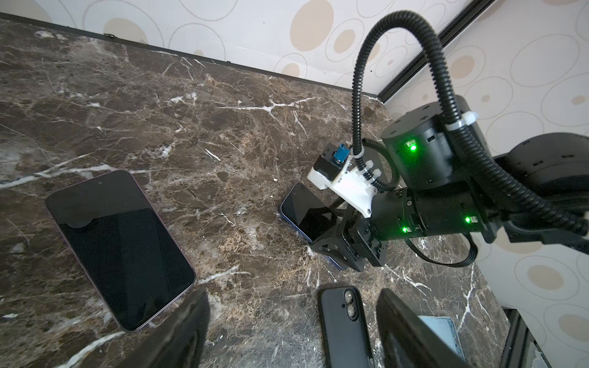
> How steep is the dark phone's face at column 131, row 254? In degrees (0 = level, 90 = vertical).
2 degrees
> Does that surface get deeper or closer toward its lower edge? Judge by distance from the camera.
closer
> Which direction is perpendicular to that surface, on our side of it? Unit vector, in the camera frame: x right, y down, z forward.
[0.51, -0.41, -0.75]
